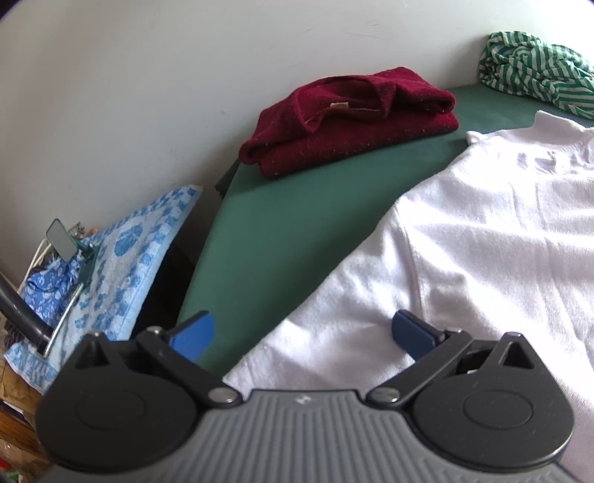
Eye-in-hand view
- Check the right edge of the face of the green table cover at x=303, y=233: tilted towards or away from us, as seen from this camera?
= towards
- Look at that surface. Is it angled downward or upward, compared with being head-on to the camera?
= up
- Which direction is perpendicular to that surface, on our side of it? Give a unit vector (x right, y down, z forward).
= [-0.36, -0.69, -0.63]
